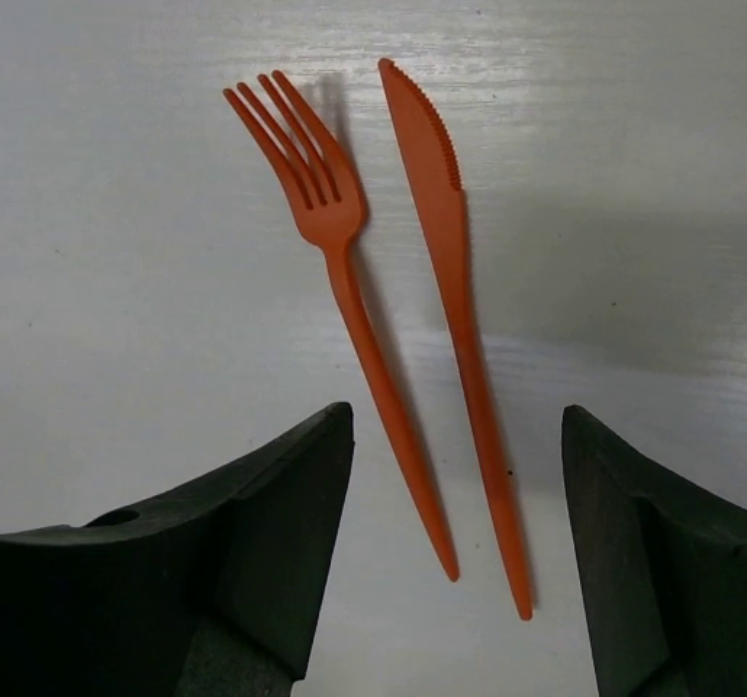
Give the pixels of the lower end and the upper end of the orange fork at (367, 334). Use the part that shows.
(453, 581) and (275, 70)
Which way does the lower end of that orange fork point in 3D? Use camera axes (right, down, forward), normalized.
x=0.31, y=0.90, z=0.29
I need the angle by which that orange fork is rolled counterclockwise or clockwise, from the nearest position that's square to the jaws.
17 degrees CCW
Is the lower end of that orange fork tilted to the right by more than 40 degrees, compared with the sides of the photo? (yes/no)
no
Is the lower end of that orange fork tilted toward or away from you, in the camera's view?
away
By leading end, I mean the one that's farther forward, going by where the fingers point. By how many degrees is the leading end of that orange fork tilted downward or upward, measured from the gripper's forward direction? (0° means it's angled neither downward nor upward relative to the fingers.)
61 degrees up
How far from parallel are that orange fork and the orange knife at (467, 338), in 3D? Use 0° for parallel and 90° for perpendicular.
4 degrees
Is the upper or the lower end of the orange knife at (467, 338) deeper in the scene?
lower
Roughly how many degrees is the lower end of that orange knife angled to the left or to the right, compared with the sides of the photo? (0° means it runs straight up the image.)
12 degrees right
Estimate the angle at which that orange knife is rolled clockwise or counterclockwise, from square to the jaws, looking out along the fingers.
12 degrees CCW
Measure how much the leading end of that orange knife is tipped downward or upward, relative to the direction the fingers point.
61 degrees up
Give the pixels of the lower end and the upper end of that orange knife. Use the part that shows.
(527, 620) and (407, 53)
